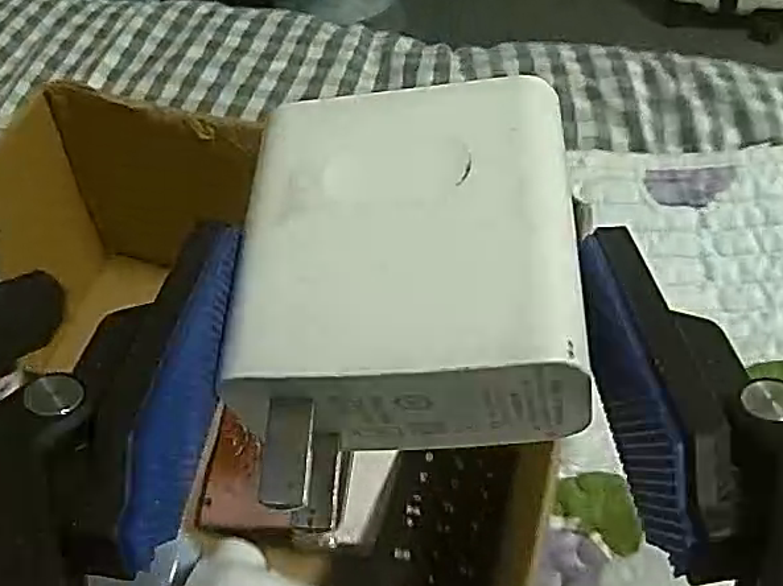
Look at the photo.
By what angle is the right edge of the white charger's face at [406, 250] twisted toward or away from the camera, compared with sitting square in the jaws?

toward by 9 degrees

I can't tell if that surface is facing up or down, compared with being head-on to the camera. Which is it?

up

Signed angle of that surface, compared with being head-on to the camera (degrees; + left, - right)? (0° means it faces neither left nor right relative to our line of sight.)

11

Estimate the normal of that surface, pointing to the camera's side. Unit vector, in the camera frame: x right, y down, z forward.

[-0.18, -0.49, -0.86]

